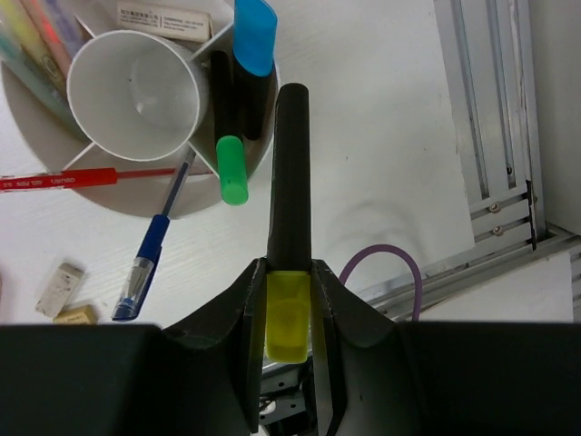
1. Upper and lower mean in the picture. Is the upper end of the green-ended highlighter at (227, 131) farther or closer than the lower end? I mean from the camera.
Farther
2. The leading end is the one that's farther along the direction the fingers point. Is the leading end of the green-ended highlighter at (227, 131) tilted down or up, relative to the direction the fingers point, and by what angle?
Up by 16 deg
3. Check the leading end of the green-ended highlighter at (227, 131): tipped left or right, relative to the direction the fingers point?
Left
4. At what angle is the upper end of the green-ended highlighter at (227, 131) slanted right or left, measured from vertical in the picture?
Left by 6 deg
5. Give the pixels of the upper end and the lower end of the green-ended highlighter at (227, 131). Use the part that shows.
(219, 51) and (235, 205)
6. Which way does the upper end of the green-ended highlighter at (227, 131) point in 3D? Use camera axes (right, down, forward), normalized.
x=-0.16, y=-0.90, z=0.41
